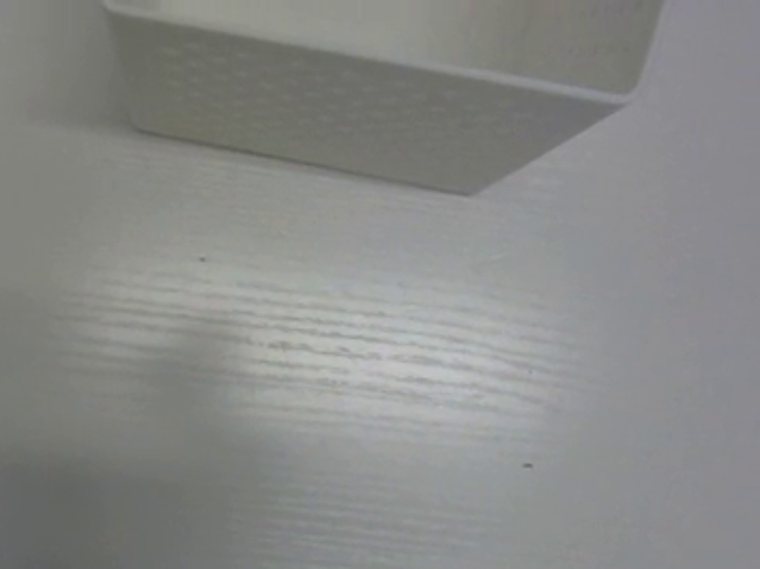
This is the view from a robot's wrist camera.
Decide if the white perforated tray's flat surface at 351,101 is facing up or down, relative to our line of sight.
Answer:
Down.
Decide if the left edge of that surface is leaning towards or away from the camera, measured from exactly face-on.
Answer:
Away from the camera.
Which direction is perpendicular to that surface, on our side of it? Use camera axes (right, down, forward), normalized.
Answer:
x=-0.21, y=0.97, z=-0.13
